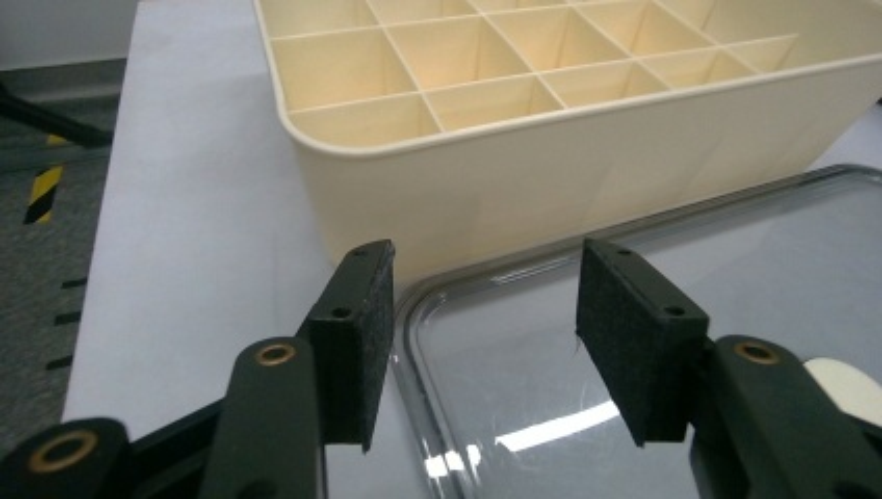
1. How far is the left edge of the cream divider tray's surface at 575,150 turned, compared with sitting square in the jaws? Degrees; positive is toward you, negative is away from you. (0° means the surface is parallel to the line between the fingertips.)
20
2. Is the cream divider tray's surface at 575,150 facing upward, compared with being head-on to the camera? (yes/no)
No.
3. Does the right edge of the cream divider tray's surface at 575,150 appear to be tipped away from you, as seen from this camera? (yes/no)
Yes.
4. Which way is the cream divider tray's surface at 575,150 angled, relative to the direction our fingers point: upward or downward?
Downward.
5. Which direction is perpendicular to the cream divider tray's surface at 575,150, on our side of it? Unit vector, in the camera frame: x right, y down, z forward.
(0.34, 0.76, -0.55)
